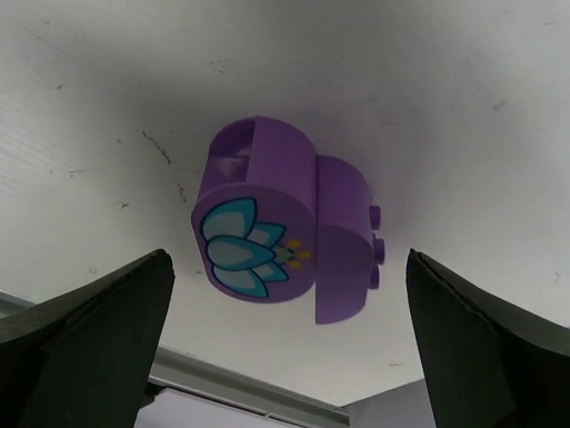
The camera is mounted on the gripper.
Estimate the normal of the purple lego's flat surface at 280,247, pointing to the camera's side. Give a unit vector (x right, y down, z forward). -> (-0.02, 0.69, -0.72)
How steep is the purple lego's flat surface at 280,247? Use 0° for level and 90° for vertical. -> 5 degrees
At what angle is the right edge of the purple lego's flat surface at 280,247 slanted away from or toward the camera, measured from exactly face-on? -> 2 degrees toward
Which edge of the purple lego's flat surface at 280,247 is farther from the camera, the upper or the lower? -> lower
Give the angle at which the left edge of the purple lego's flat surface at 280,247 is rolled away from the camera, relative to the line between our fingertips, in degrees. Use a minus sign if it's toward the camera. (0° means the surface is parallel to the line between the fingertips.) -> -1
